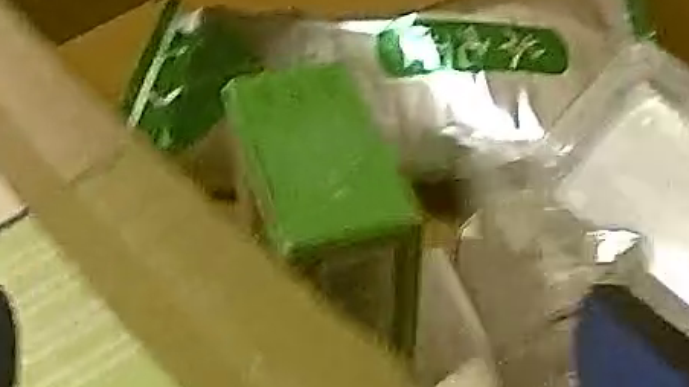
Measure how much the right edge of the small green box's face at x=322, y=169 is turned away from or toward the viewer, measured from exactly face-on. toward the viewer by 2 deg
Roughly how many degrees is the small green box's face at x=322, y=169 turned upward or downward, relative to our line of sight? upward by 43 deg
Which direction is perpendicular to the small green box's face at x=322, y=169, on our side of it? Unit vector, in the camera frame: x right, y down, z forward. (-0.02, -0.66, -0.75)
